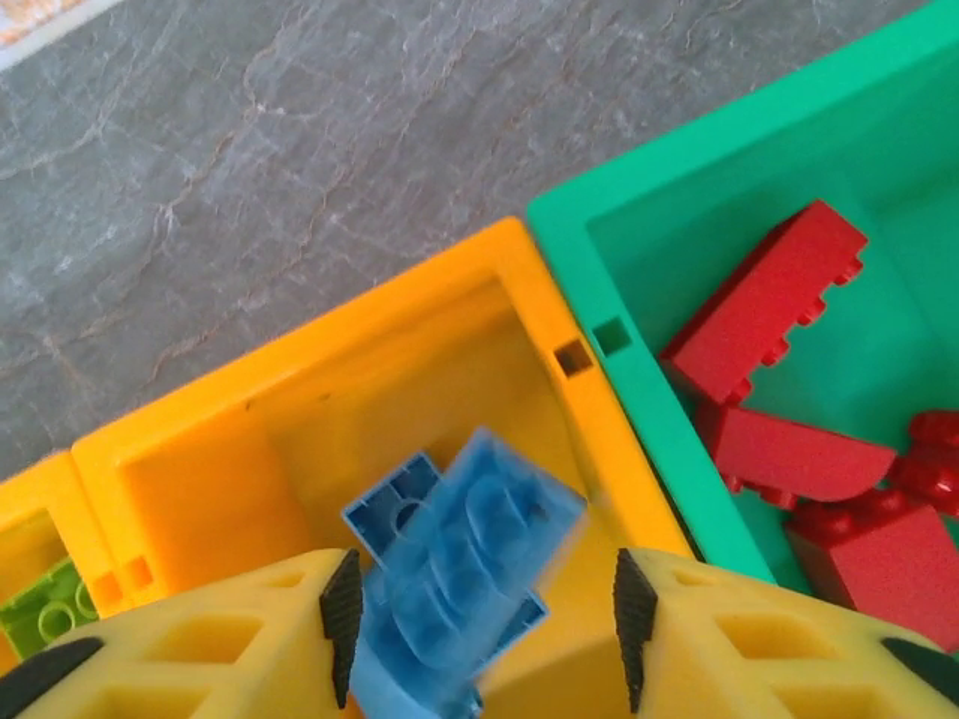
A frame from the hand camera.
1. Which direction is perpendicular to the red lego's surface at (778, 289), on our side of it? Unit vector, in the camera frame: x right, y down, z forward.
(-0.13, -0.05, -0.99)
